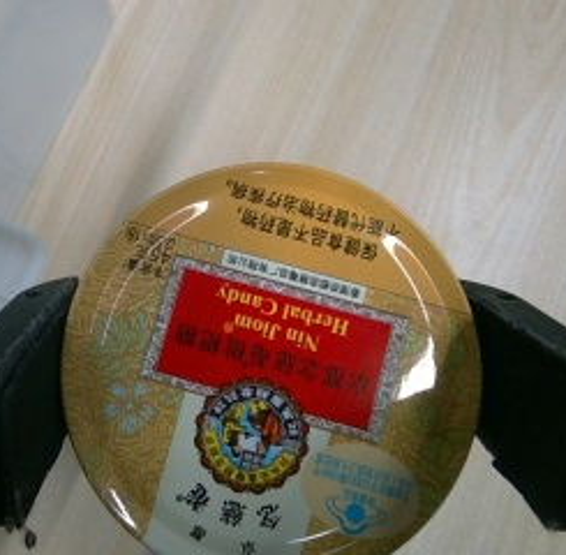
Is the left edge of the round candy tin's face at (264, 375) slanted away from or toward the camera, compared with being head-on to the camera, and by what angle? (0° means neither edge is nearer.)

4 degrees toward.

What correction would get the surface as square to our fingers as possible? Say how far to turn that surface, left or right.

Turn it 1 degree right.

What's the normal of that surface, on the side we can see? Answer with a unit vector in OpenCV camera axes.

x=0.11, y=-0.07, z=-0.99

